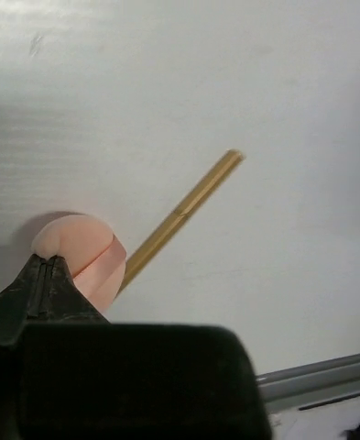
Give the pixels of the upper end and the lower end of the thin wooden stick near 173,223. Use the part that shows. 239,151 and 113,289
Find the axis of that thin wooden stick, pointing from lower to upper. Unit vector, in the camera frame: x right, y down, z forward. (0.66, -0.75, 0.09)
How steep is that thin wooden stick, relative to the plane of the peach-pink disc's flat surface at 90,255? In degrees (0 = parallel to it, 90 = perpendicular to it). 23 deg
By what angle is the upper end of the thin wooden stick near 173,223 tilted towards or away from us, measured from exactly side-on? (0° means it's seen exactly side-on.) away by 4 deg
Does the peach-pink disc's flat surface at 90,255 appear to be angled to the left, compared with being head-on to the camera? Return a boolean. false
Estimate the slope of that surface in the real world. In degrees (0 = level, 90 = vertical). 23 deg
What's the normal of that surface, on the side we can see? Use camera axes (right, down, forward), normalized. (0.74, 0.05, -0.67)
